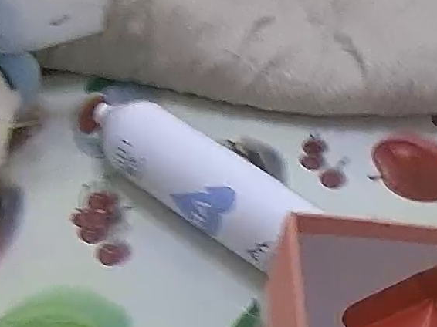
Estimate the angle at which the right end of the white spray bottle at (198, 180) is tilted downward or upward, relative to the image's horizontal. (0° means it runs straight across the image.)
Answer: 33 degrees downward
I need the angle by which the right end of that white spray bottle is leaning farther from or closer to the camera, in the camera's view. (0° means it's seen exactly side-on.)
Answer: 25 degrees closer to the camera
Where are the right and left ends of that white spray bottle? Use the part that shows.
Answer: (299, 245) and (99, 114)
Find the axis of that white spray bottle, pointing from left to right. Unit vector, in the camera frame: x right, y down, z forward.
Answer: [0.78, 0.49, -0.40]
